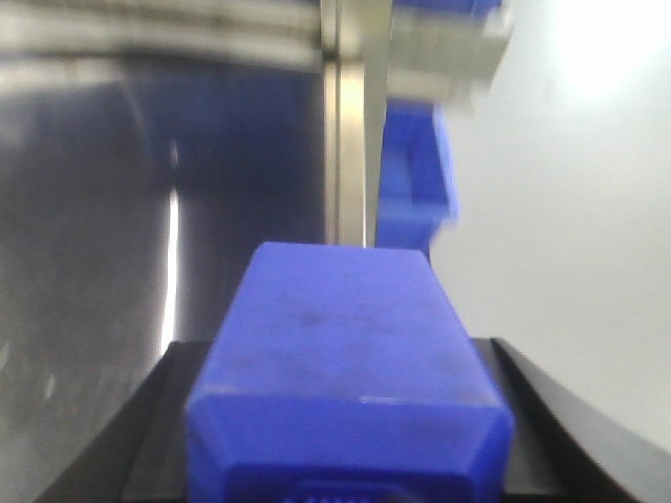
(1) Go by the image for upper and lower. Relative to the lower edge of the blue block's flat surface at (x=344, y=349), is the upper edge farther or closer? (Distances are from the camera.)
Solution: Farther.
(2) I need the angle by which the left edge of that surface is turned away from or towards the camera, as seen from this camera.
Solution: 4 deg towards.
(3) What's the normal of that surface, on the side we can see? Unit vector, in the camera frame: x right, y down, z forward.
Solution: (0.03, -0.94, -0.35)
